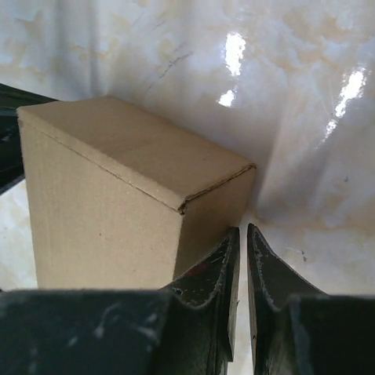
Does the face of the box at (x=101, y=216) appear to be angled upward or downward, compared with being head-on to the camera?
Down.
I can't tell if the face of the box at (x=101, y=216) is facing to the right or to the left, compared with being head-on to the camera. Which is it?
Left.
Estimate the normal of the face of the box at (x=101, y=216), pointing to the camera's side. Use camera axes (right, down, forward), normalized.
x=-0.62, y=0.32, z=-0.71
